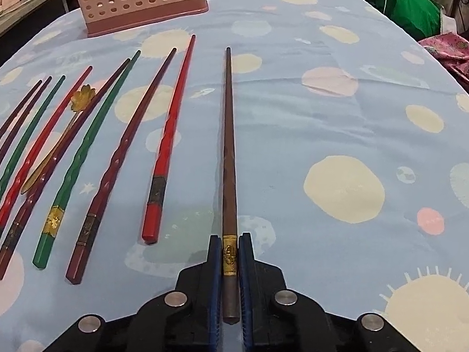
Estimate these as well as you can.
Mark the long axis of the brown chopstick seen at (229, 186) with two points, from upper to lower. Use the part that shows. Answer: (227, 47) and (232, 324)
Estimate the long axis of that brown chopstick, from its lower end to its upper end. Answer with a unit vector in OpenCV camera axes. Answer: x=-0.03, y=-0.74, z=0.67
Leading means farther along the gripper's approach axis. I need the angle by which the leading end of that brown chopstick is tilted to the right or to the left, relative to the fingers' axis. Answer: 1 deg left.
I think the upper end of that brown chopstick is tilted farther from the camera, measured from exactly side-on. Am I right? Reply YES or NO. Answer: YES
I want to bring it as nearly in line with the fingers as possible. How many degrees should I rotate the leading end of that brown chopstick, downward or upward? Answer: Turn it 33 deg down.
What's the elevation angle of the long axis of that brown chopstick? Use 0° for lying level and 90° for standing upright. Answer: 4 deg.
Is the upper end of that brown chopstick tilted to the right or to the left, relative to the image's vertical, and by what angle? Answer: 1 deg left.
